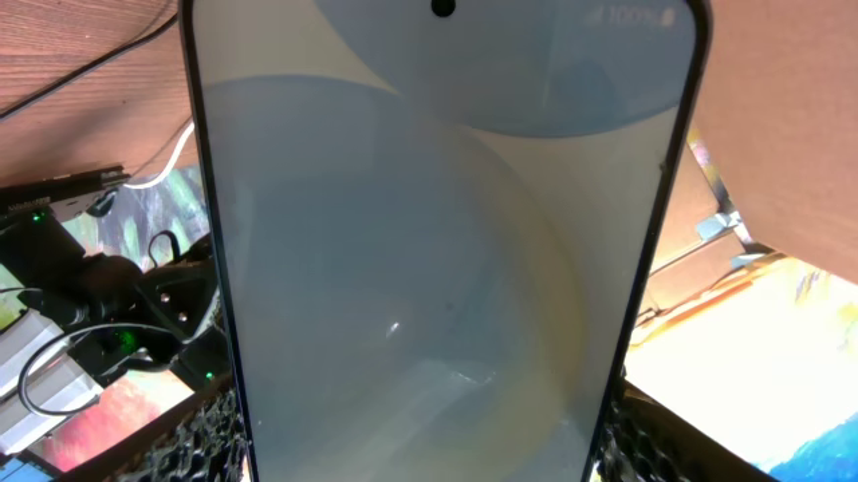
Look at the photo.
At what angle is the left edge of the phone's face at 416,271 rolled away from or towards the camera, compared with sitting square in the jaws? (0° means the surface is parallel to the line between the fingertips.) 0°
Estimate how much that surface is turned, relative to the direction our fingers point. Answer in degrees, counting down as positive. -6
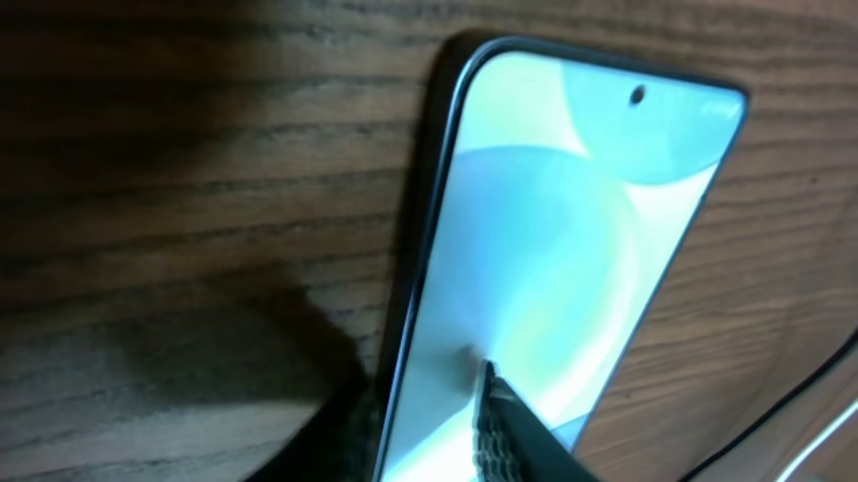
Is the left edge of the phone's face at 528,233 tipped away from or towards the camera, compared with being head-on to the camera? Towards the camera
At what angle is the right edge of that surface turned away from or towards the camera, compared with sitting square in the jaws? 24° away from the camera
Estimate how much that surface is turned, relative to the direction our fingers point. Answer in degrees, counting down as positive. 6
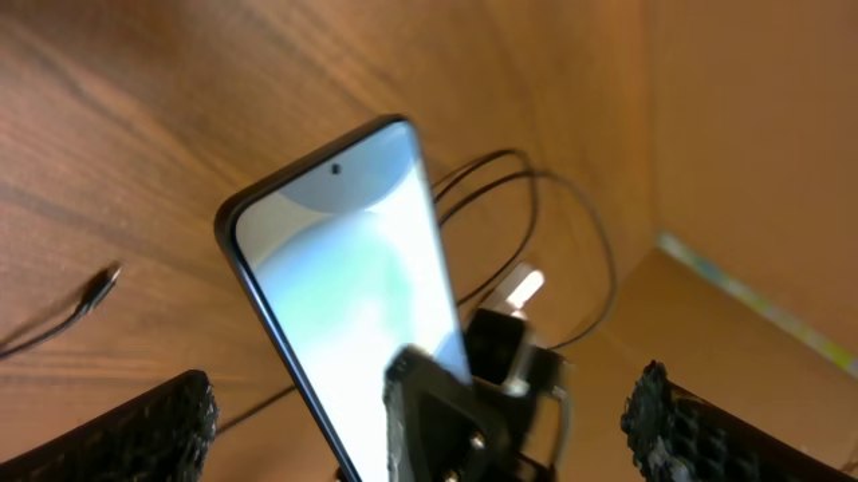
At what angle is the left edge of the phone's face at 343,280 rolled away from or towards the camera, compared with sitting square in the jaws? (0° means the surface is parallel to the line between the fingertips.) 48° towards the camera
